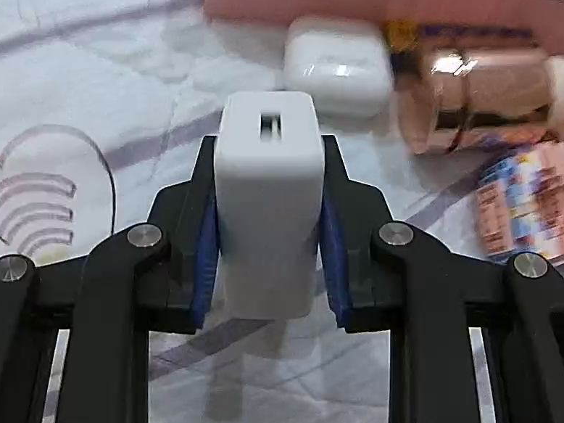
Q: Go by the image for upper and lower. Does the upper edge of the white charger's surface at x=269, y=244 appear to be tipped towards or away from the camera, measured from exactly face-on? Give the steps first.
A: Normal (right, down, forward): [0.01, 0.71, -0.70]
Result: Towards.
